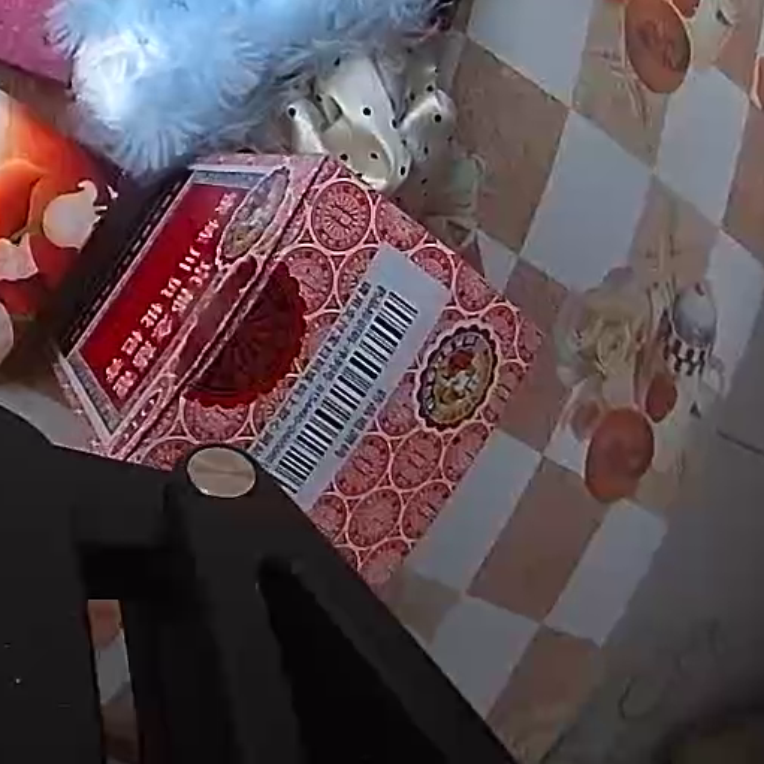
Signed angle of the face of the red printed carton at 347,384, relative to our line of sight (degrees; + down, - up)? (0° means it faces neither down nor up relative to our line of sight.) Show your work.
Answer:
Normal (right, down, forward): (0.45, 0.24, -0.86)
Result: 16
